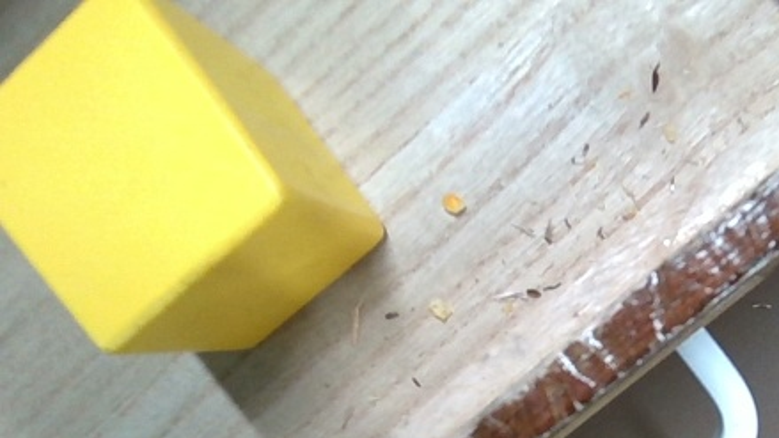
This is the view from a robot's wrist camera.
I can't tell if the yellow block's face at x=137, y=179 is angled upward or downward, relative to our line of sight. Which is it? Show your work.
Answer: Normal (right, down, forward): x=-0.34, y=-0.17, z=-0.92
Result: up
